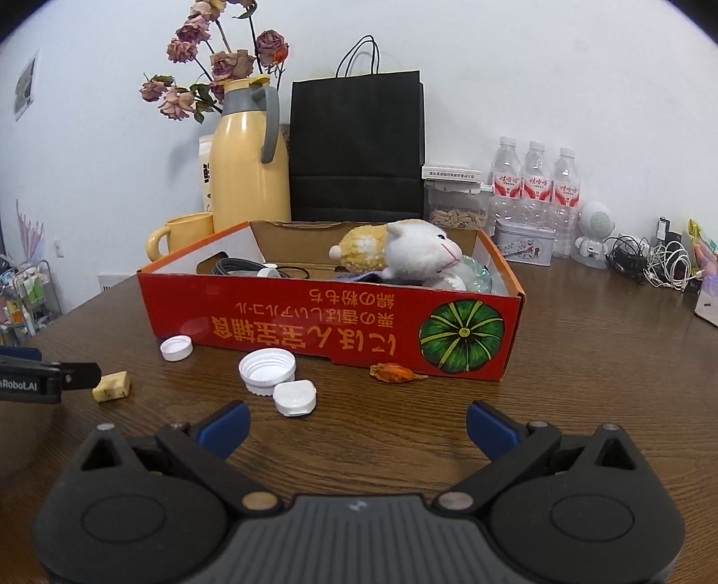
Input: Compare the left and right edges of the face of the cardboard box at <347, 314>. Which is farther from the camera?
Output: left
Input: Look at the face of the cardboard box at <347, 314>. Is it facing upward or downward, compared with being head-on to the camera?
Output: down
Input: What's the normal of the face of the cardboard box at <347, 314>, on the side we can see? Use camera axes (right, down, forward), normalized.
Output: x=-0.20, y=0.41, z=-0.89
